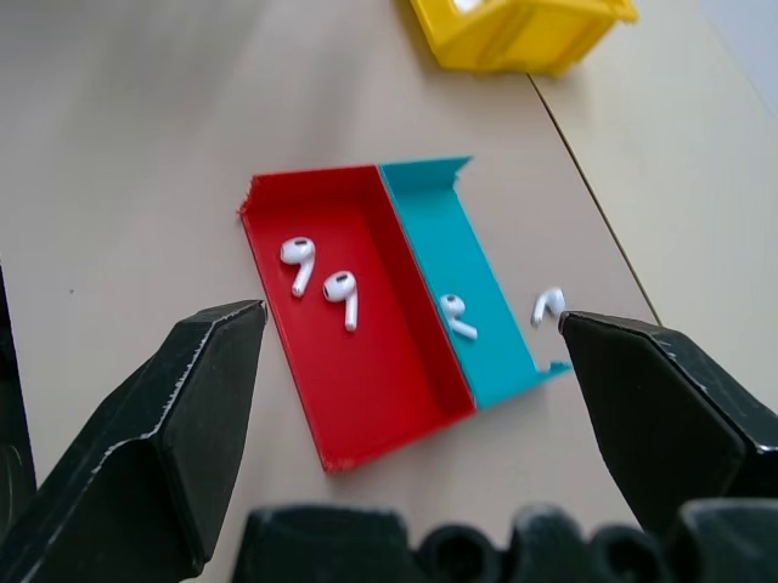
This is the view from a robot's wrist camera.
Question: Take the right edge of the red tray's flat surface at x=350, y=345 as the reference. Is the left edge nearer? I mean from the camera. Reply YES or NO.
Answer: YES

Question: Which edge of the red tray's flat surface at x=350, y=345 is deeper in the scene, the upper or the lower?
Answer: The upper edge

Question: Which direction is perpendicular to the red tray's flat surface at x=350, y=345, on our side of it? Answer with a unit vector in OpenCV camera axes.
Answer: [0.37, -0.40, -0.84]

